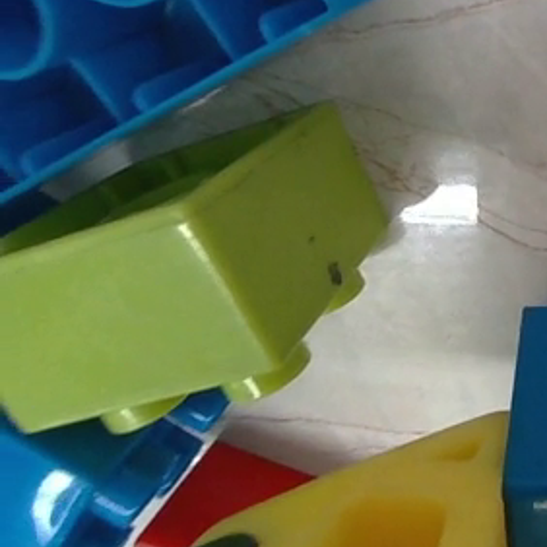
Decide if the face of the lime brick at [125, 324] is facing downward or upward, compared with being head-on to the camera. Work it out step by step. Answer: Normal (right, down, forward): (-0.43, 0.49, -0.76)
Result: downward
